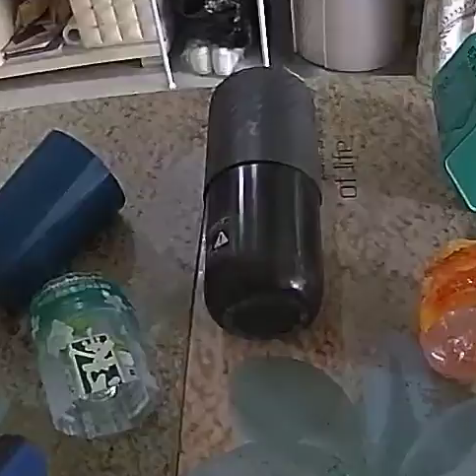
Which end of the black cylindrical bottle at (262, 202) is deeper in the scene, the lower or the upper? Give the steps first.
Ends: upper (262, 67); lower (264, 338)
Axis, lower to upper (right, down, forward): [0.01, -0.85, 0.53]
Result: upper
